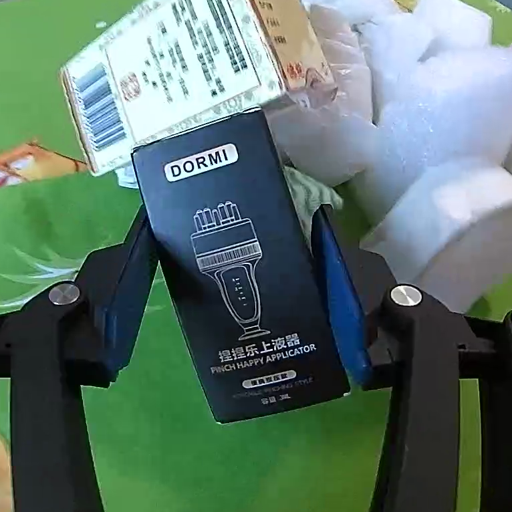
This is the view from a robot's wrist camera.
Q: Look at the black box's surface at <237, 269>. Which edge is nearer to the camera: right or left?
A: Right.
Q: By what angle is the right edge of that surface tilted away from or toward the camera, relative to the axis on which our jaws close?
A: Toward by 9 degrees.
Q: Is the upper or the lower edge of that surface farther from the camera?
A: Lower.
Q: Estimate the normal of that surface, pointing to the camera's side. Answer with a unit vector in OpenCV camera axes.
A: x=-0.10, y=0.11, z=-0.99
